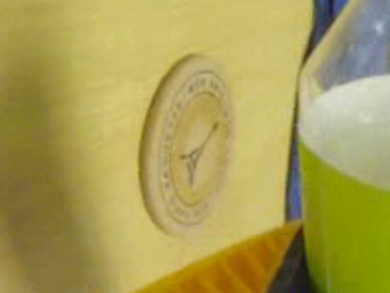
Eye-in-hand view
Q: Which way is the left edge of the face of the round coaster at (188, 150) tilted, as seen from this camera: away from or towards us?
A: Towards
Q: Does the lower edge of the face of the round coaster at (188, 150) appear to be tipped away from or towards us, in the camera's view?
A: Away
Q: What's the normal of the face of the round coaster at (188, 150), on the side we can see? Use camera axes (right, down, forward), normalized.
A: [0.89, 0.13, -0.44]
